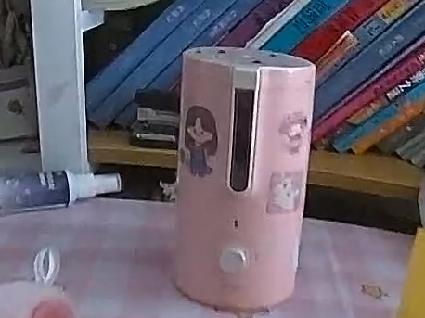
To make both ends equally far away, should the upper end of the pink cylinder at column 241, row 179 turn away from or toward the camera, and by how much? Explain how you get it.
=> Ends: upper column 246, row 49; lower column 233, row 310
Axis, lower to upper (right, down, forward): (0.04, -0.96, -0.27)
Result: Turn it 18° away from the camera
